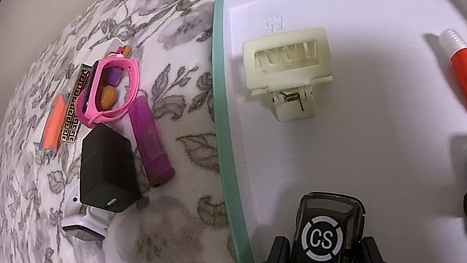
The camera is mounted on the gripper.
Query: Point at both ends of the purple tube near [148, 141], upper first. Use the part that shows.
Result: [136, 97] and [163, 183]
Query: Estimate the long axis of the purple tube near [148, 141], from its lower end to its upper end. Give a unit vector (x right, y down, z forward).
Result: [-0.44, -0.72, 0.53]
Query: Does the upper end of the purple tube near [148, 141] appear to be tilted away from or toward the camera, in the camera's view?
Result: away from the camera
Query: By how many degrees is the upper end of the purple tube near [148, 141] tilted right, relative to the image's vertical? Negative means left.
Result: -17
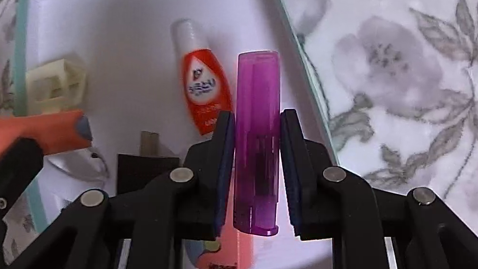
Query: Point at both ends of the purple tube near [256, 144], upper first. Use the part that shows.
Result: [260, 50] and [252, 236]
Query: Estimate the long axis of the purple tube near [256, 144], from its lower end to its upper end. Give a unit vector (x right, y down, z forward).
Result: [0.05, -1.00, -0.03]
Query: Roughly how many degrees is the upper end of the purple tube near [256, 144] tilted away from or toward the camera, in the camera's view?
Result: 4 degrees toward the camera
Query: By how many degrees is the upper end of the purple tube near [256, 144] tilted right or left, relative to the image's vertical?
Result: 3 degrees right
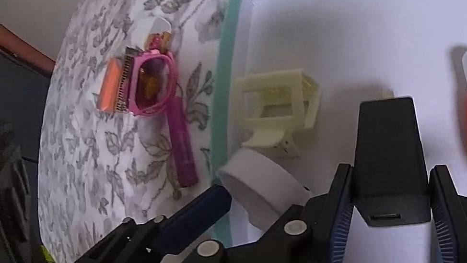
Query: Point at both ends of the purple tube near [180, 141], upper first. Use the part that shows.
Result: [173, 96] and [190, 186]
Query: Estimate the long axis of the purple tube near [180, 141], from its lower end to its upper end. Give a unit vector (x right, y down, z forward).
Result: [-0.25, -0.87, 0.43]
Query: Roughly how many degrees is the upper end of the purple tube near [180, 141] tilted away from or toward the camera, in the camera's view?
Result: 27 degrees away from the camera
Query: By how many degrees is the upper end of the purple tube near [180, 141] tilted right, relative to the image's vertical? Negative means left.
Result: -11
